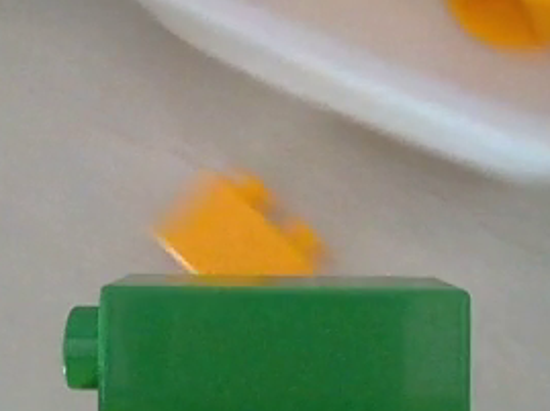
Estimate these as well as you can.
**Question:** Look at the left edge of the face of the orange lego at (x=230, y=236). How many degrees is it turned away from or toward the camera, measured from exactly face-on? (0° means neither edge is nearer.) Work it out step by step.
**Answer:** Normal (right, down, forward): x=-0.06, y=-0.23, z=-0.97
Result: away from the camera by 7 deg

